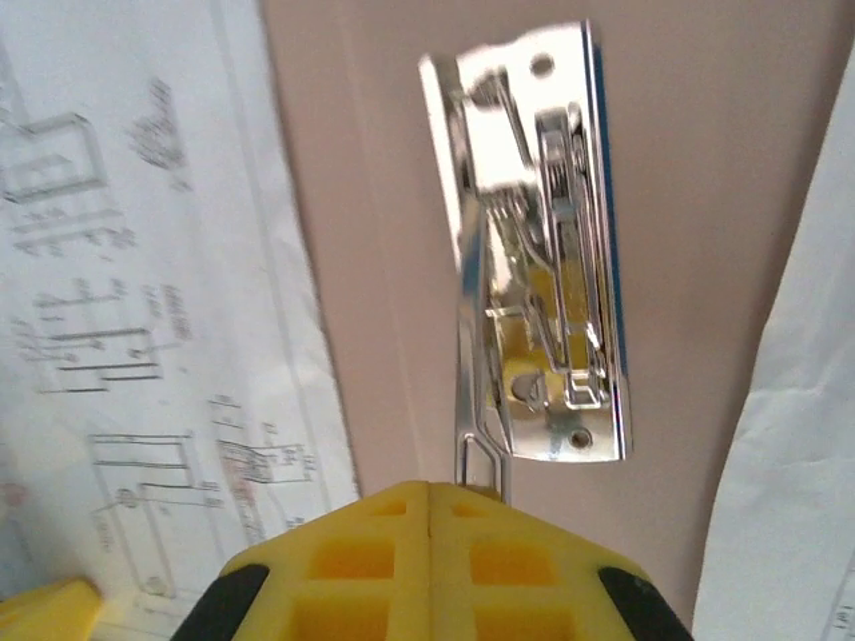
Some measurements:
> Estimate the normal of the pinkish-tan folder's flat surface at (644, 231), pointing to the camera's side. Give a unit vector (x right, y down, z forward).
x=-0.33, y=0.28, z=-0.90
